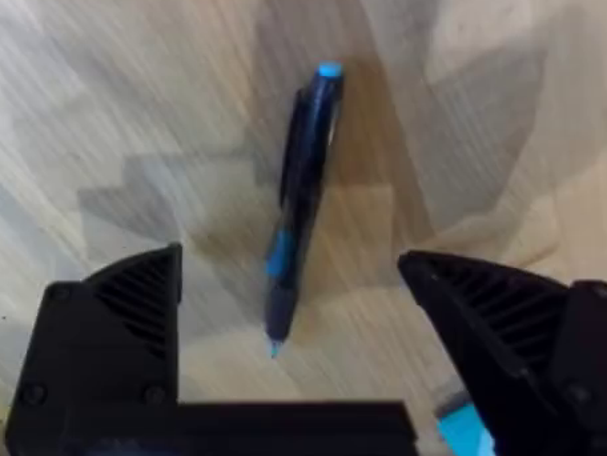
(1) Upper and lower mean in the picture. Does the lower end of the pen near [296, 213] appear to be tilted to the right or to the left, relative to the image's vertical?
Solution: Left.
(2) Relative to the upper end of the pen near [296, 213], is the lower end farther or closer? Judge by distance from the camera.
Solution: Farther.
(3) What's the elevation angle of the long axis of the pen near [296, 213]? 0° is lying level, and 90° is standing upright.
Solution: 2°.
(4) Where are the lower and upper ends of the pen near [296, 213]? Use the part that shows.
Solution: [270, 357] and [323, 61]
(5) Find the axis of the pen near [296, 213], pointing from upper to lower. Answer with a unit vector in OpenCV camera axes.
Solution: x=-0.15, y=0.82, z=0.56
